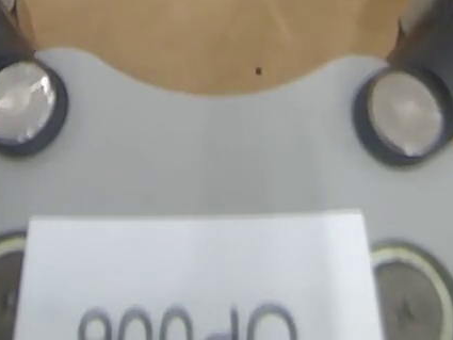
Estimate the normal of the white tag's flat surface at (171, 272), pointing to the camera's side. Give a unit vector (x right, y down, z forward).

(0.01, -0.27, -0.96)

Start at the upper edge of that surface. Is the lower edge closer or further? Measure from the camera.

Closer

